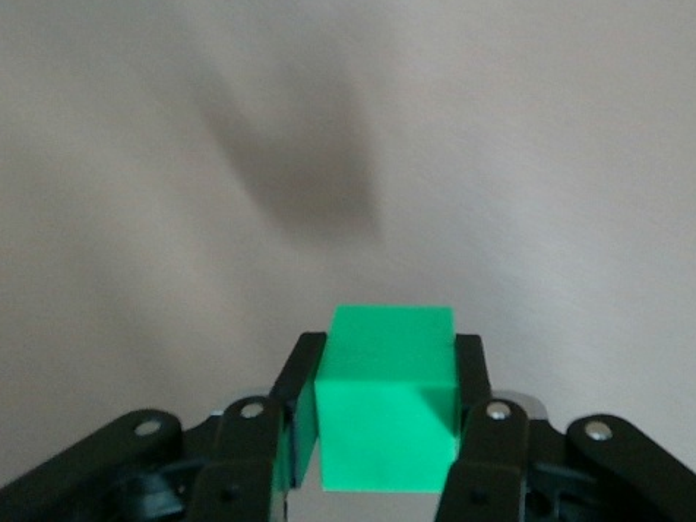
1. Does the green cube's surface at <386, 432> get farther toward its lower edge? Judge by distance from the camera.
yes
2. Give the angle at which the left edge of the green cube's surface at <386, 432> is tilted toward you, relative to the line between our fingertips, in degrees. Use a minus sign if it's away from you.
-1
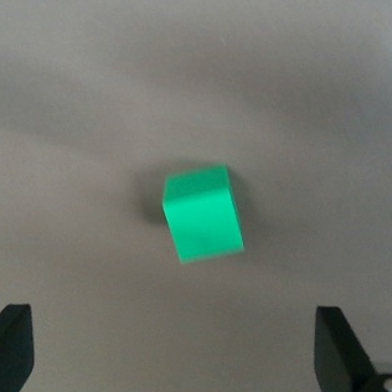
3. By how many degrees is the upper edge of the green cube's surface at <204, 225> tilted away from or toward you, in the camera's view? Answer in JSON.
{"direction": "toward", "degrees": 31}
